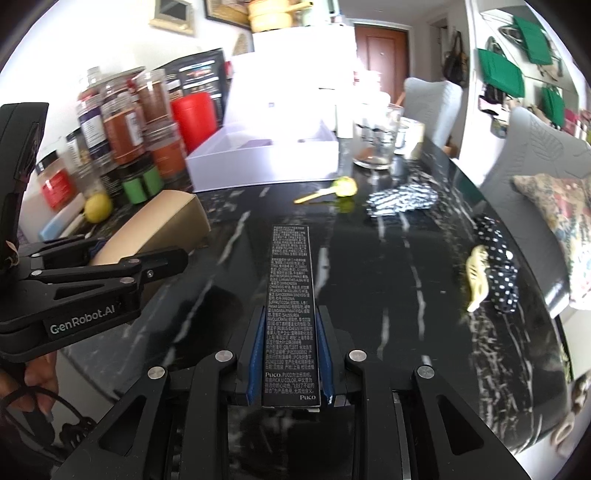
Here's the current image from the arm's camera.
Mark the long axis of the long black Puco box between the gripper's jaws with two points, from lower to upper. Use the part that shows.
(290, 407) and (290, 225)
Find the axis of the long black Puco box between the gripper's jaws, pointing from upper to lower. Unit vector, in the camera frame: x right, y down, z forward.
(0.01, 0.70, -0.72)
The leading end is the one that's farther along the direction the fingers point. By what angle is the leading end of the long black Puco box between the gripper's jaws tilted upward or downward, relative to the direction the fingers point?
32° upward
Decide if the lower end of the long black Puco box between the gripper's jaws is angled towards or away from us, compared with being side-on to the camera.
towards us
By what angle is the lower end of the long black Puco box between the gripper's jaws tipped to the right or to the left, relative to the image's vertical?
0°
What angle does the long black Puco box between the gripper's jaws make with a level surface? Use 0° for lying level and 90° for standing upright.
4°
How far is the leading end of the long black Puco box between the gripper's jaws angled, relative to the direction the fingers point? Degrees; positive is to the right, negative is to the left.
0
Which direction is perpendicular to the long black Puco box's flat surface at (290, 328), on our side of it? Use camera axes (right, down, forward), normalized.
(0.03, -0.72, -0.69)
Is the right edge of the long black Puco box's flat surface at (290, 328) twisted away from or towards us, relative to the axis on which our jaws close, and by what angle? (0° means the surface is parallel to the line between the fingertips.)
1° away from us
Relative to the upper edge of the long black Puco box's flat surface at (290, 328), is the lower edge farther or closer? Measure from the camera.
closer
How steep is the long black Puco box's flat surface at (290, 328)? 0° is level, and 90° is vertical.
7°
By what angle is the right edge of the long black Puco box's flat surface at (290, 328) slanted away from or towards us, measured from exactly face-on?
1° away from us
